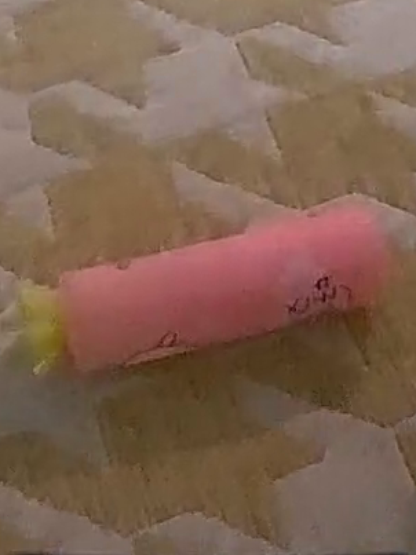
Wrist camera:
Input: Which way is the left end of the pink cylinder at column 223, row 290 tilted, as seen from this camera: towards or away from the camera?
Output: towards
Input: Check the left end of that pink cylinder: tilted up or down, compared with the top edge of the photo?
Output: down
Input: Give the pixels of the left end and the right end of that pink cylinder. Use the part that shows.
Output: column 61, row 334 and column 384, row 242
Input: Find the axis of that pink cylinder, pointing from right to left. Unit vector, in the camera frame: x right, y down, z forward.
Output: (-0.95, 0.27, -0.19)
